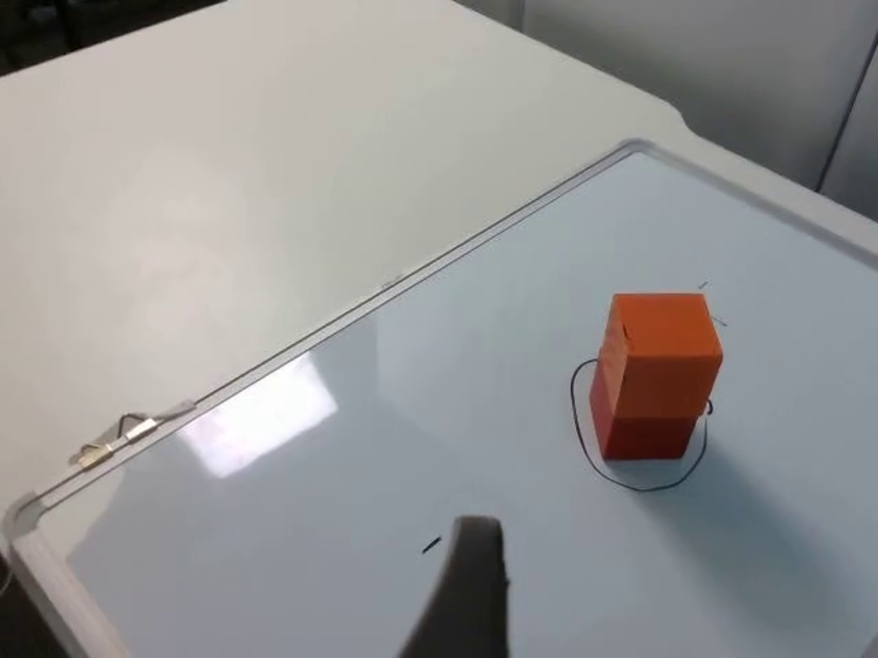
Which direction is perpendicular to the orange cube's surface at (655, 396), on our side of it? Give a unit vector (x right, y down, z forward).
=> [-0.01, 0.74, -0.67]
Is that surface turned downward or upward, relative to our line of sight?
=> down
